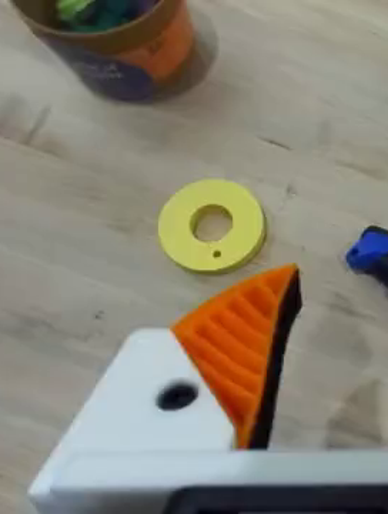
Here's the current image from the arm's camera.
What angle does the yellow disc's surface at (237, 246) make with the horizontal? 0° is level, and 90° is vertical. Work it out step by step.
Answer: Normal (right, down, forward): (-0.27, -0.34, -0.90)
Up: (-0.26, -0.34, -0.90)
Result: 0 degrees.
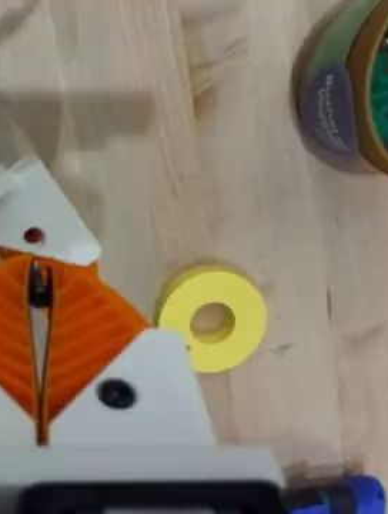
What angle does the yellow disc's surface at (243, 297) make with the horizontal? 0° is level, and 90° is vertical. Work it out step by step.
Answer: Normal (right, down, forward): (0.33, 0.26, -0.91)
Up: (0.33, 0.27, -0.90)
Result: 0 degrees.
